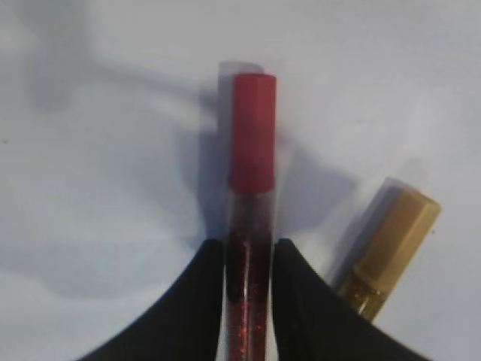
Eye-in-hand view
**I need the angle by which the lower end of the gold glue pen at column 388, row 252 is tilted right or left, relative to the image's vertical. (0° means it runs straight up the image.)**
33 deg left

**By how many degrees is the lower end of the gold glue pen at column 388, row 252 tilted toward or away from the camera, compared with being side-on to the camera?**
17 deg away from the camera

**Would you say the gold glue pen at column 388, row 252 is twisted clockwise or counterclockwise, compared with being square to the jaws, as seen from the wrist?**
clockwise

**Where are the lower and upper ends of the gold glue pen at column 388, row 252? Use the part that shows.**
column 352, row 309 and column 425, row 196

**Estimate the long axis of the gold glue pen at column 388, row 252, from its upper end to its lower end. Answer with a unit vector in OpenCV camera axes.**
x=-0.41, y=0.86, z=0.30

